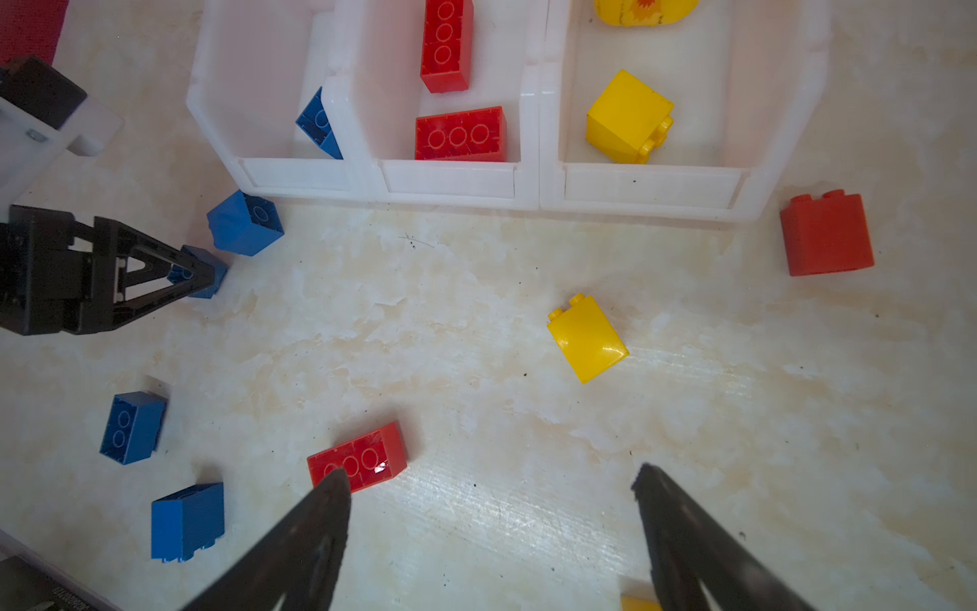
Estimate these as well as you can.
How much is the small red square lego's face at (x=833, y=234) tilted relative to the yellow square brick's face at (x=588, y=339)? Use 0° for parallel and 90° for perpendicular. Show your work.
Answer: Normal (right, down, forward): (-0.27, -0.07, -0.96)
Other normal: (-0.27, -0.08, -0.96)
Result: 0 degrees
